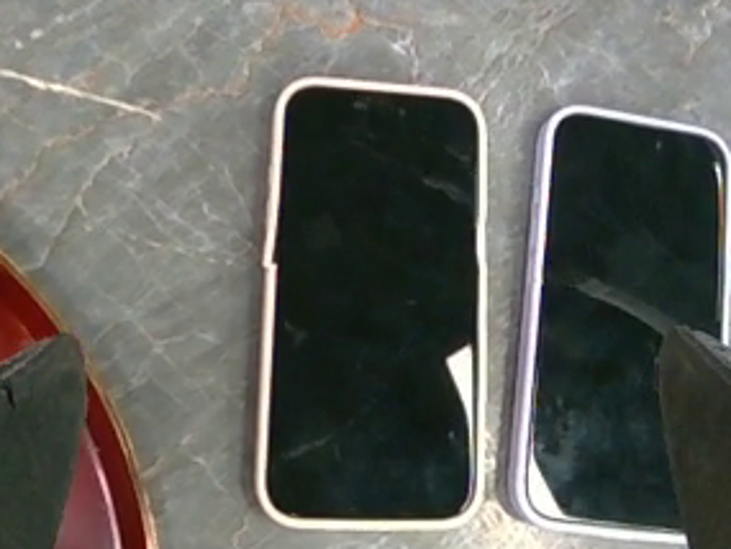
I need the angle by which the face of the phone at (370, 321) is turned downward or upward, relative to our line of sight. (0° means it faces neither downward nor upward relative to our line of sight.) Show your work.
Normal (right, down, forward): [0.19, -0.15, -0.97]
Result: up by 6°
